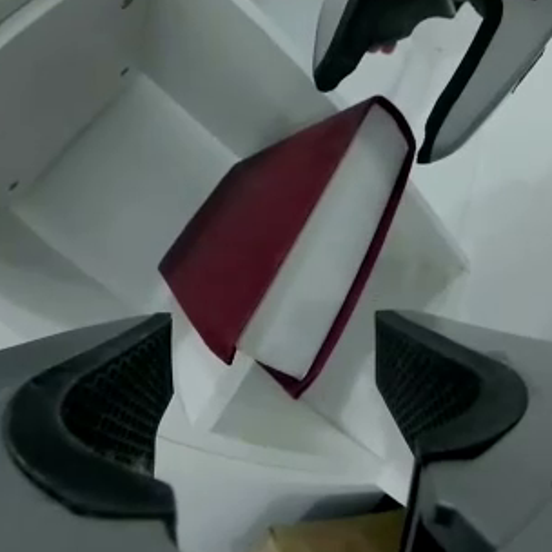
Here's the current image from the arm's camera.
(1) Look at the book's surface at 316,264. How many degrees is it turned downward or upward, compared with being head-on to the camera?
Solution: 8° down
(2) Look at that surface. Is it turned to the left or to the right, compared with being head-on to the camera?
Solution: Right
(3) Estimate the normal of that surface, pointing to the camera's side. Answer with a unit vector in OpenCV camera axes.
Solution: x=0.46, y=0.16, z=-0.87
